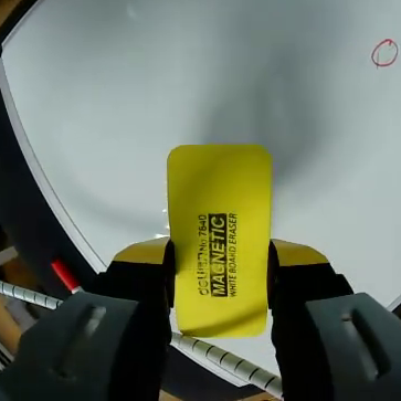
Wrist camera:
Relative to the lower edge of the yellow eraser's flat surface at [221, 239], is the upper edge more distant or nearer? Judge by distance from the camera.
nearer
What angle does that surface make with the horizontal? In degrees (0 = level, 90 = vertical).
8°
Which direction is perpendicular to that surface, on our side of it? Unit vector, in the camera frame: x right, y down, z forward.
(-0.10, 0.12, -0.99)
